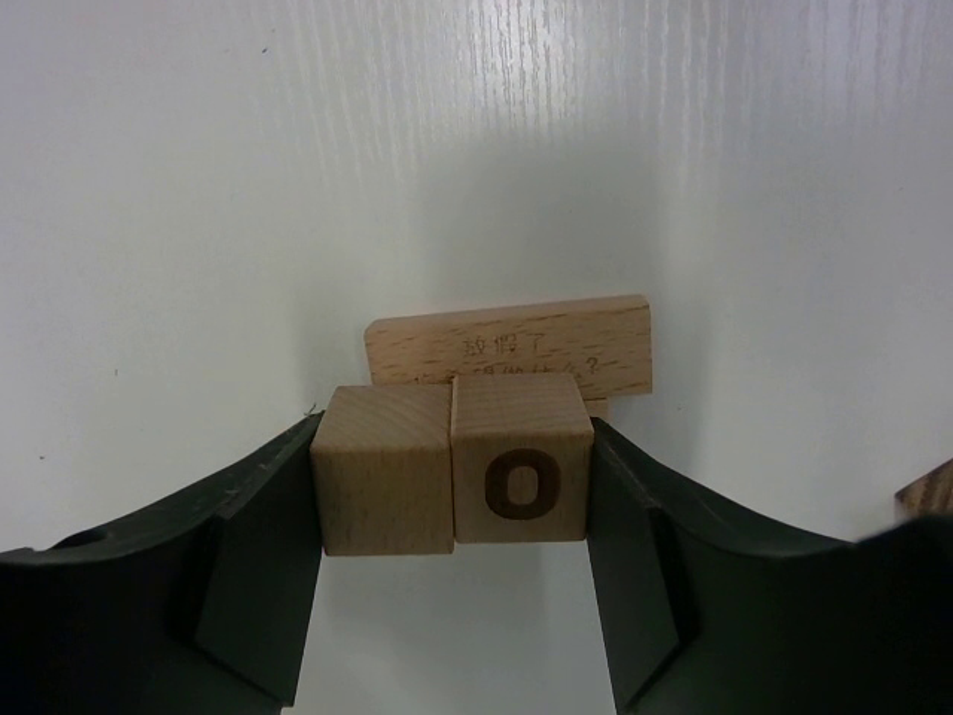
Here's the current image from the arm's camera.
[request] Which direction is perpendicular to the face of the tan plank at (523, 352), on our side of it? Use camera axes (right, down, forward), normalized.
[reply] [-0.09, 0.23, -0.97]
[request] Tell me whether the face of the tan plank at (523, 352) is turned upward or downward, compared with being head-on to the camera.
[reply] down
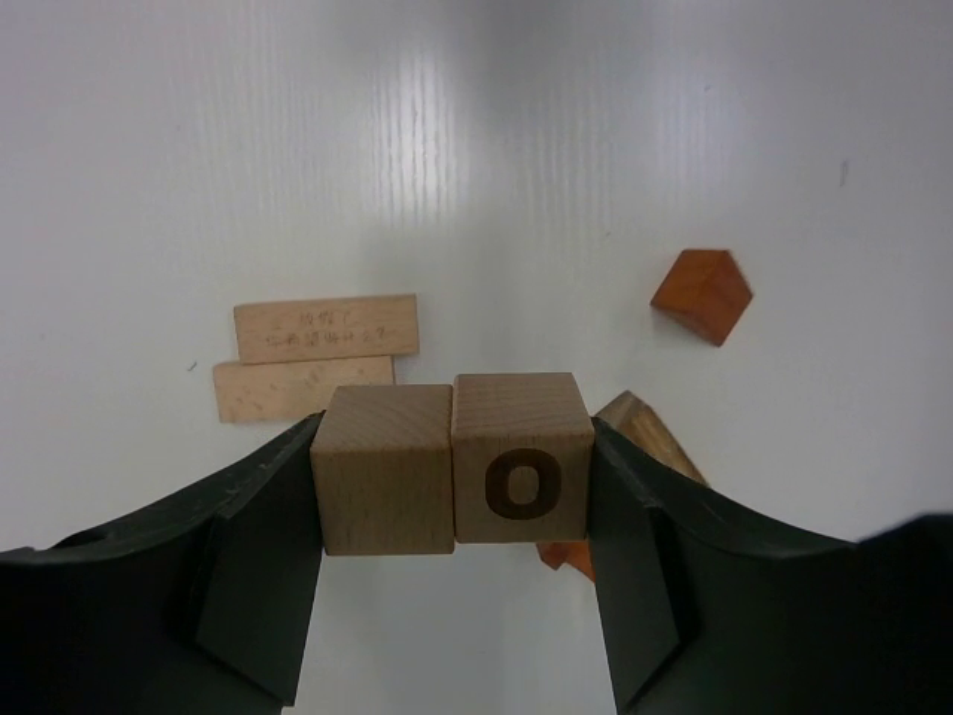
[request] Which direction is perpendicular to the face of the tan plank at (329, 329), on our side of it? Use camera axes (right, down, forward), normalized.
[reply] [0.08, 0.13, -0.99]
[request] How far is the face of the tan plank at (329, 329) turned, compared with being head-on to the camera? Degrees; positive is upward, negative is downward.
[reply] -5
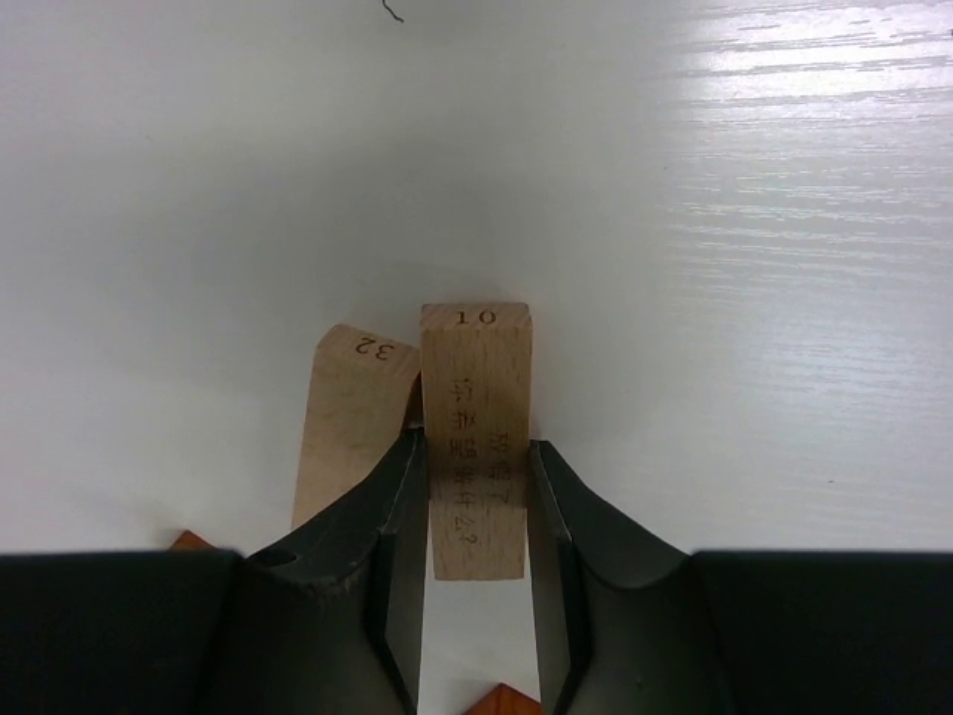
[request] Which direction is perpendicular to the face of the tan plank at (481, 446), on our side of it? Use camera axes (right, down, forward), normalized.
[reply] [-0.03, 0.42, -0.91]
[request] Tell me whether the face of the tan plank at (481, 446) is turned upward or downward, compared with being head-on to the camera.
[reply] down
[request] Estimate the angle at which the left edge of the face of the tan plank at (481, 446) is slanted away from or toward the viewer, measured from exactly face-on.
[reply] 2 degrees away
